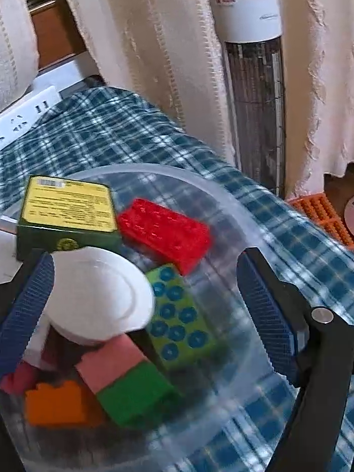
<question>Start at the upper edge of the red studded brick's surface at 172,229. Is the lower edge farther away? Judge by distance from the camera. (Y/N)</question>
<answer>N</answer>
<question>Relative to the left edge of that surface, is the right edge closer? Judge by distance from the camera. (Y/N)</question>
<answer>Y</answer>
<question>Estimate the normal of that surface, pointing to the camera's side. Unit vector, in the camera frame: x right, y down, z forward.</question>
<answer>x=-0.26, y=-0.51, z=-0.82</answer>
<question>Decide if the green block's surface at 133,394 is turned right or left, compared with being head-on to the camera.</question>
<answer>left</answer>
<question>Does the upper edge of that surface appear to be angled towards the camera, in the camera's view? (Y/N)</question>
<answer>N</answer>
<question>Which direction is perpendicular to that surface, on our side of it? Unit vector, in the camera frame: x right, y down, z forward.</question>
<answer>x=-0.17, y=-0.62, z=-0.76</answer>
